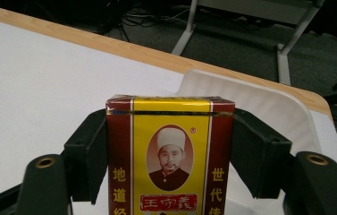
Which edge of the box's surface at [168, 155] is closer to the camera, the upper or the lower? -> The upper edge
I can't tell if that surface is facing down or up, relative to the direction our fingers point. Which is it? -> Up
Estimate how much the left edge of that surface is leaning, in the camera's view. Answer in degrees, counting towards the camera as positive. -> 6
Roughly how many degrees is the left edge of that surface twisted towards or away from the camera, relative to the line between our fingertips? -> Towards the camera by 1 deg
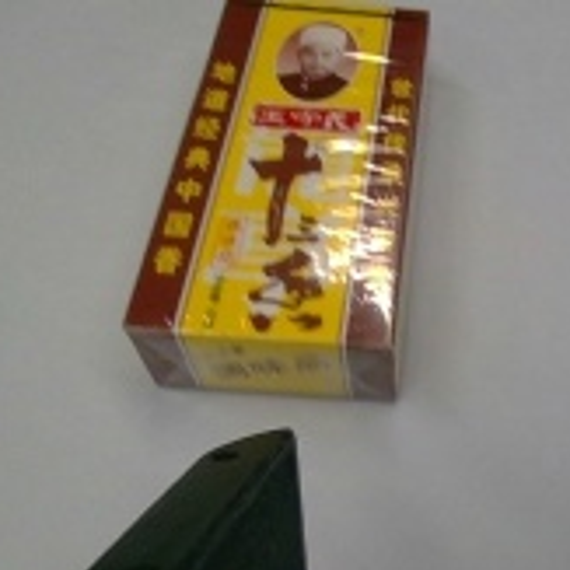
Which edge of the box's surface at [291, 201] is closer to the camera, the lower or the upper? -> The lower edge
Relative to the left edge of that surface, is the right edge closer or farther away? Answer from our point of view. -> Closer
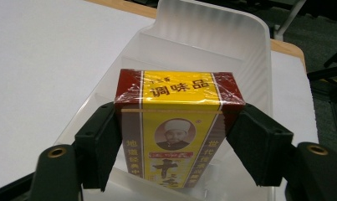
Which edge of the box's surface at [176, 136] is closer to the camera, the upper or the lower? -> The upper edge
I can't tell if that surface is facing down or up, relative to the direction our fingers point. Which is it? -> Down
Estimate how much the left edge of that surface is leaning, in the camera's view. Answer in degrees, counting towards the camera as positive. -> 6
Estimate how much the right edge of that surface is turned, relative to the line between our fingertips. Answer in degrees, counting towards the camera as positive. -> 0
